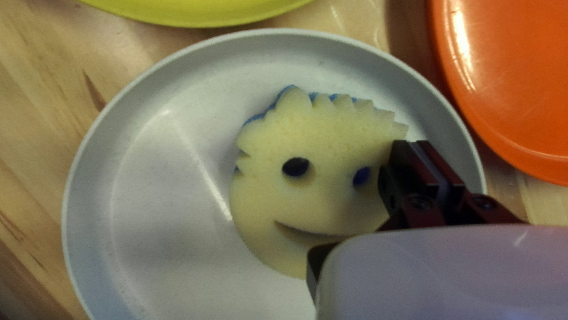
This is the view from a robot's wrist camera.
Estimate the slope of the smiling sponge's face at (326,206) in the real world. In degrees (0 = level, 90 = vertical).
7 deg
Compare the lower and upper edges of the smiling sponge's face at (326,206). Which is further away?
lower
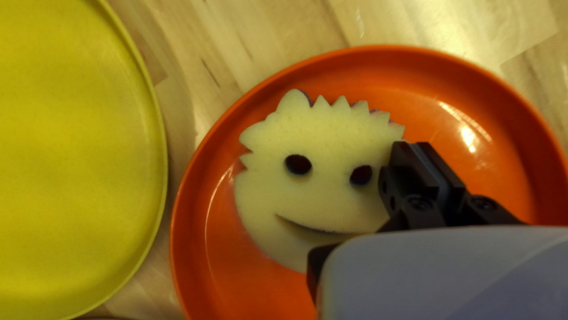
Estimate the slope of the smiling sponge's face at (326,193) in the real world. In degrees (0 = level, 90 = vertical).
8 deg
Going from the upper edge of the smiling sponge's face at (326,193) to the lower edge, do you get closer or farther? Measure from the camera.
farther
